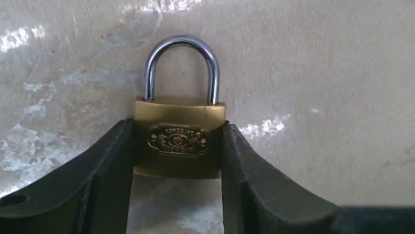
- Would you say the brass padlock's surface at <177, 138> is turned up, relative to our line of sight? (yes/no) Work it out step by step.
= Normal (right, down, forward): (-0.04, 0.23, -0.97)
Result: no
